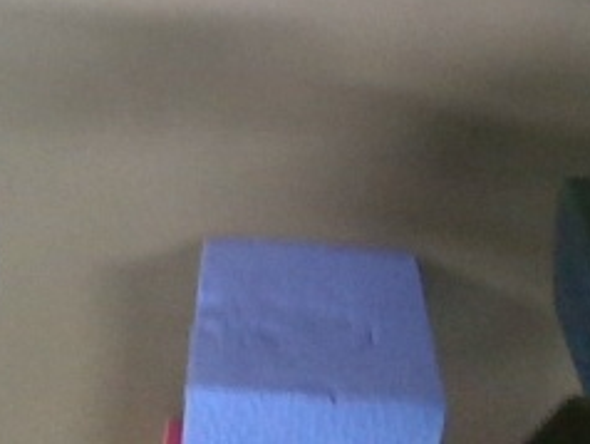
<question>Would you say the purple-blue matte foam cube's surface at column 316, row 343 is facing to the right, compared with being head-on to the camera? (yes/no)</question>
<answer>yes</answer>
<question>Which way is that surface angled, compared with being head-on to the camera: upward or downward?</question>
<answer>upward</answer>
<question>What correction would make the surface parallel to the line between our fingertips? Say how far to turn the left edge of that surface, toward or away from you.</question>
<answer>turn it away from me by 9°</answer>
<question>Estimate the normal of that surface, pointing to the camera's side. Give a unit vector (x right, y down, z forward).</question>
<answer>(0.13, -0.84, -0.52)</answer>
